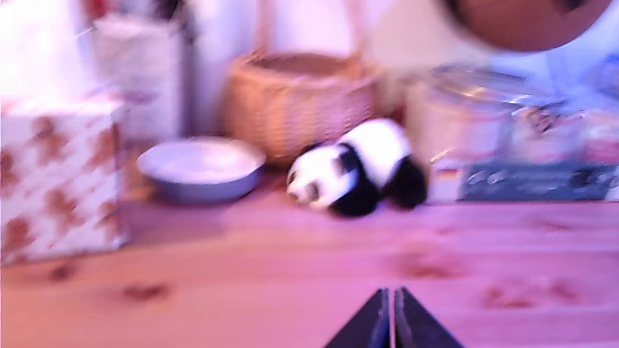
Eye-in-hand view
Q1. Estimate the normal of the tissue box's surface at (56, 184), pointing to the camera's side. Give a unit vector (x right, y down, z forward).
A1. [0.38, 0.38, -0.84]

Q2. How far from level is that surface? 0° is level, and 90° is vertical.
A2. 89°

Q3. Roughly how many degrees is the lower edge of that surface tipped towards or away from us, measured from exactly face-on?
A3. Away from us by 24°

